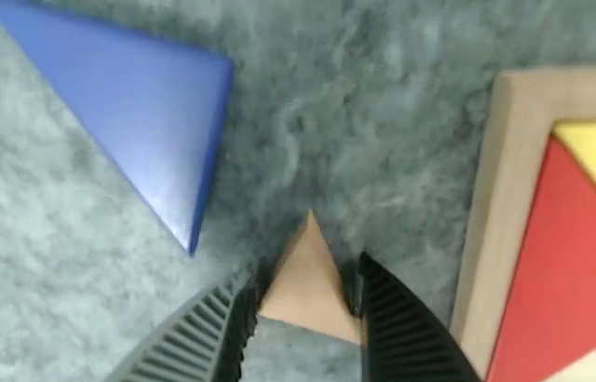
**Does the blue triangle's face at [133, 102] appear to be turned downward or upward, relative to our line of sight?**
Downward

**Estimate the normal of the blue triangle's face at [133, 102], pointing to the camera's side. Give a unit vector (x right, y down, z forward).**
x=-0.01, y=0.41, z=-0.91

